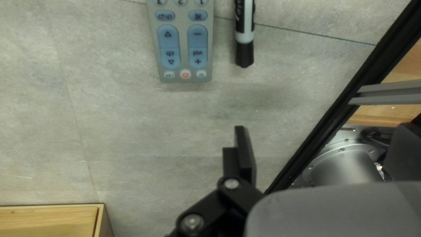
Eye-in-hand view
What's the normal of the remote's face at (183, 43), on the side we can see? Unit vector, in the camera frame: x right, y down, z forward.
(0.07, 0.78, -0.62)
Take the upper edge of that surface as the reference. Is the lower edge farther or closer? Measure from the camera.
farther
